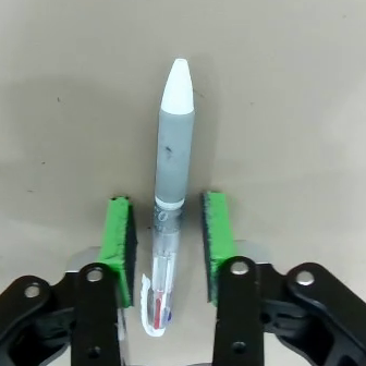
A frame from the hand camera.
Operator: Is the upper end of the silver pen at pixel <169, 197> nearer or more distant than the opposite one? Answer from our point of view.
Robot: Nearer
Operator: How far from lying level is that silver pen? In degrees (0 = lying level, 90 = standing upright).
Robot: 1 degree
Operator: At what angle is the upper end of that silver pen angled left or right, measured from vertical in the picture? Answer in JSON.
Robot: {"direction": "right", "degrees": 5}
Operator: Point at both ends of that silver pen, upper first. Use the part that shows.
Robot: <182, 59> and <156, 335>
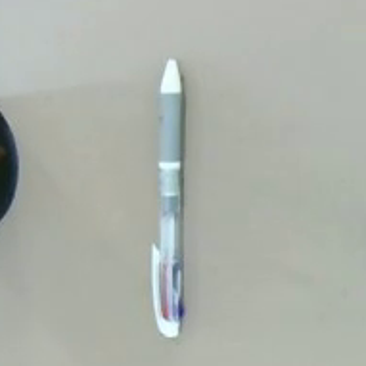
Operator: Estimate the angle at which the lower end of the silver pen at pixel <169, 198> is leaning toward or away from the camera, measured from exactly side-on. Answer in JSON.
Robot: {"direction": "away", "degrees": 11}
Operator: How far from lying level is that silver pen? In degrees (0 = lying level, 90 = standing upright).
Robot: 1 degree
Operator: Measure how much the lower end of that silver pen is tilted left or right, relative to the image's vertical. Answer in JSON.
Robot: {"direction": "left", "degrees": 2}
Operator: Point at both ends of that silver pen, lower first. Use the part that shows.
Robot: <168, 336> and <175, 60>
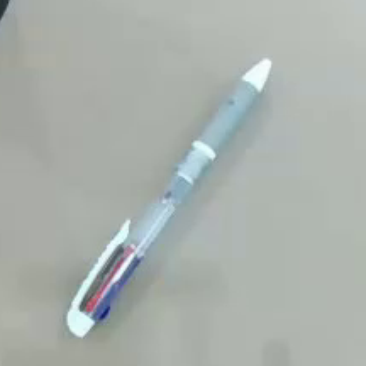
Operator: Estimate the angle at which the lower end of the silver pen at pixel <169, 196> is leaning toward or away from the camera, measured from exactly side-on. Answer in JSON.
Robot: {"direction": "toward", "degrees": 13}
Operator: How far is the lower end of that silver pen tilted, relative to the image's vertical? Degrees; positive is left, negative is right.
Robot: 37
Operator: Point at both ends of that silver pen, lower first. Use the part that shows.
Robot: <70, 331> and <272, 62>
